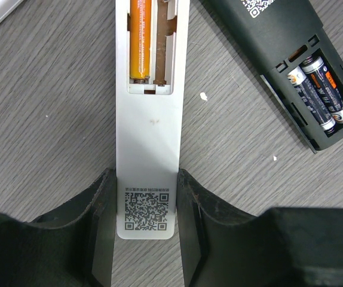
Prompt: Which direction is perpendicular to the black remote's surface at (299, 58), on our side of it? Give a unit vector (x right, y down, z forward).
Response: x=0.11, y=0.26, z=-0.96

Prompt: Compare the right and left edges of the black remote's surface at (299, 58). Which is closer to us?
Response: left

